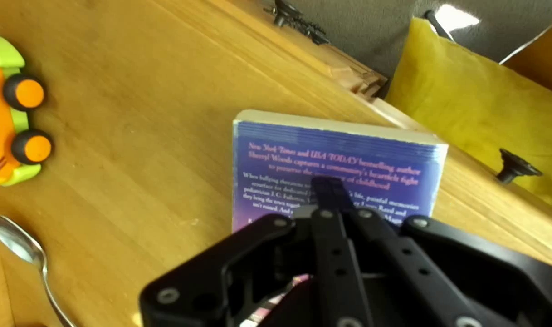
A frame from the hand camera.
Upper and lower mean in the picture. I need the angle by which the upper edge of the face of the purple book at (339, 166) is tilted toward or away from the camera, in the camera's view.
18° toward the camera.
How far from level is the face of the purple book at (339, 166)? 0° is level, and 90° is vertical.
5°.
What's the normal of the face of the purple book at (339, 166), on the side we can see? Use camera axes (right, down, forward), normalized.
x=-0.26, y=0.30, z=-0.92
